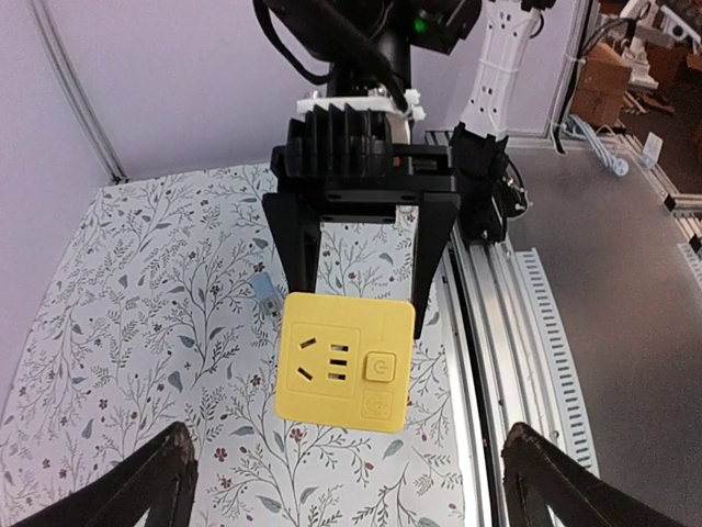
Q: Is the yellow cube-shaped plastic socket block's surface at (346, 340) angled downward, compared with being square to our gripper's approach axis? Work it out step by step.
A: Normal (right, down, forward): (-0.13, -0.22, -0.97)
Fingers: (0.00, -0.43, 0.90)
Result: nope
